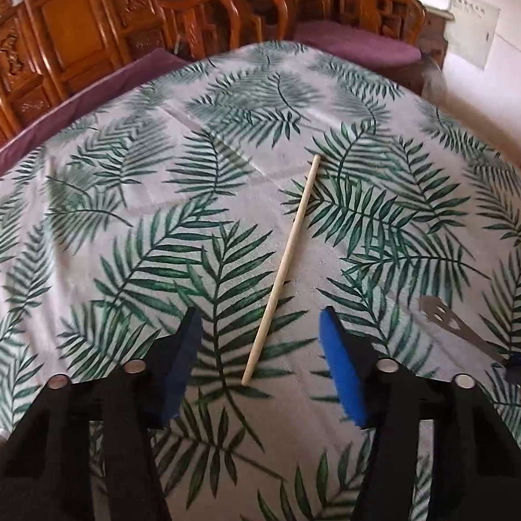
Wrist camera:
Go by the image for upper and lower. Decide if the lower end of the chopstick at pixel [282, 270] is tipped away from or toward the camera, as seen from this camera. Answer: toward the camera
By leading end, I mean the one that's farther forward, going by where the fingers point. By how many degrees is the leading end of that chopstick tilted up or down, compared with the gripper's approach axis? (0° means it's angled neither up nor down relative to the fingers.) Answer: 44 degrees up
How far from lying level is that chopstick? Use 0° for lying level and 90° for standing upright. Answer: 0 degrees
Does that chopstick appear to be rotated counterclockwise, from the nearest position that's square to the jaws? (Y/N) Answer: N
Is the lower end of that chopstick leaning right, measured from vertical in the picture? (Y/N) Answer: N
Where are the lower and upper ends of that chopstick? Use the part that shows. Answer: [244, 385] and [317, 154]
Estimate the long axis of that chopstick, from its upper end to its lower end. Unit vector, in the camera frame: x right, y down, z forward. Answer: (-0.31, 0.84, -0.44)
